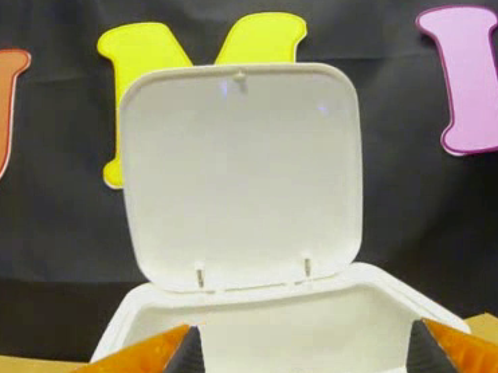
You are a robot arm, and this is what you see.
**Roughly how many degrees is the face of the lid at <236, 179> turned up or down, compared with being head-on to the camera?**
down by 6 degrees

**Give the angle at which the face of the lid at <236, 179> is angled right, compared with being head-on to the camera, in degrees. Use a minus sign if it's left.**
4

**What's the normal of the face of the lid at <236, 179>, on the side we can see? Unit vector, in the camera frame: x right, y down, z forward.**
(0.10, 0.13, -0.99)

